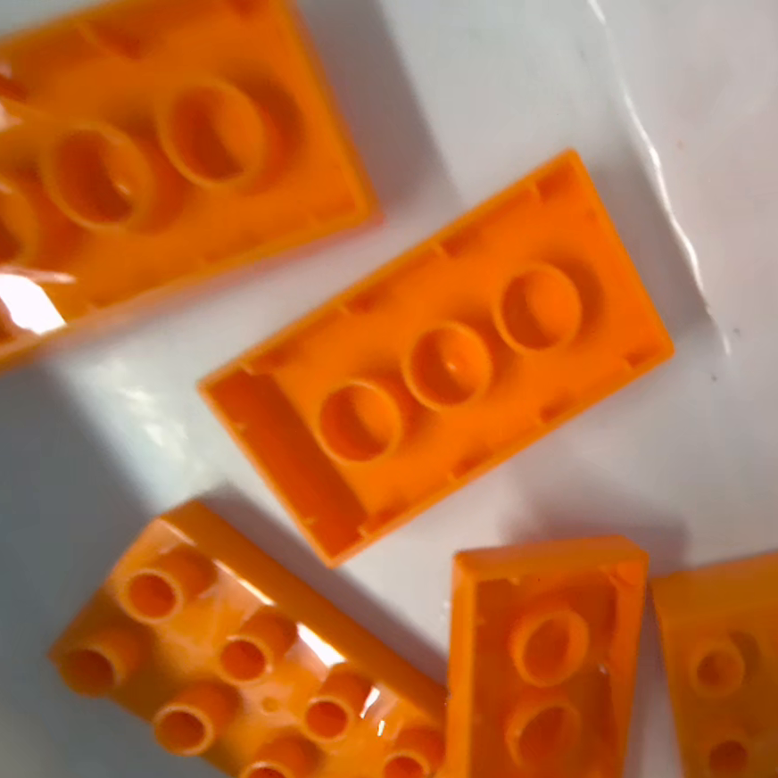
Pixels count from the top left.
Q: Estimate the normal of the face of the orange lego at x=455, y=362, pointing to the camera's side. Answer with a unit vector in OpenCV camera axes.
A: x=-0.24, y=0.11, z=-0.96
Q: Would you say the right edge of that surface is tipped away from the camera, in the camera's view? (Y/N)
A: N
